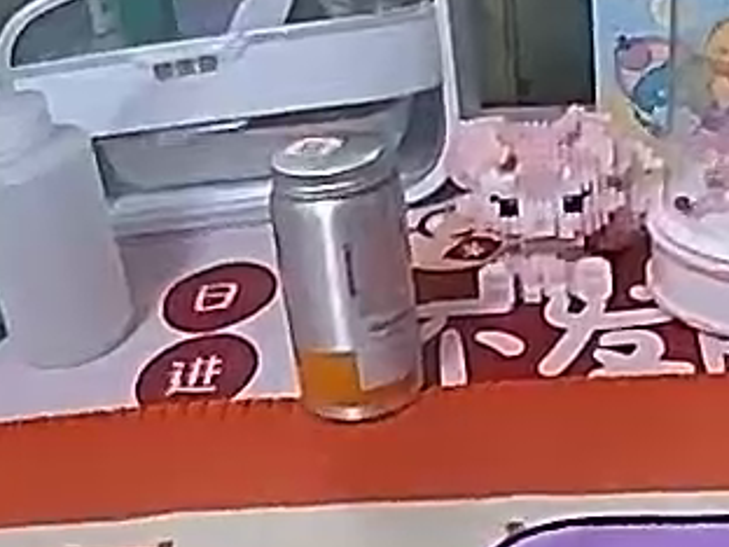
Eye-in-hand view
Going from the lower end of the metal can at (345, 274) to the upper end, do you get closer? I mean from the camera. yes
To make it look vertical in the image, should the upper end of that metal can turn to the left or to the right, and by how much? turn it right by 9 degrees
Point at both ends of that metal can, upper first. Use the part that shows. (324, 129) and (368, 419)
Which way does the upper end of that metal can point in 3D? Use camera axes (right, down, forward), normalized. [-0.14, -0.91, -0.38]
